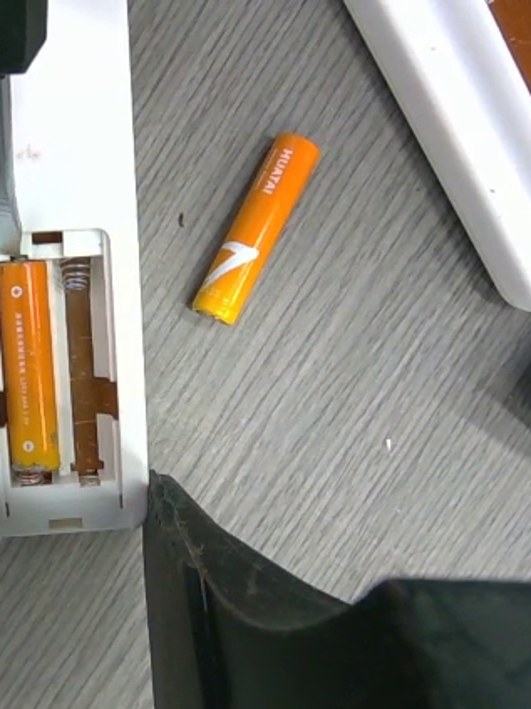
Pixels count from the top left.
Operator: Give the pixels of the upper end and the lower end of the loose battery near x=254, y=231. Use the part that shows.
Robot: x=300, y=134 and x=213, y=319
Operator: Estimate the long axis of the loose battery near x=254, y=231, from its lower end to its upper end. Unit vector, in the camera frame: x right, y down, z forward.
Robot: [0.42, -0.90, 0.11]
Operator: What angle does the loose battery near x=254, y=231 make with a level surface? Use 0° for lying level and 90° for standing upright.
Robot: 1 deg
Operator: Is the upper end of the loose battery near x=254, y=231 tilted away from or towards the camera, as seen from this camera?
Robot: away
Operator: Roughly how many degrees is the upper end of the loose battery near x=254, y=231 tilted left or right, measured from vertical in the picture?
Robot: right by 25 deg
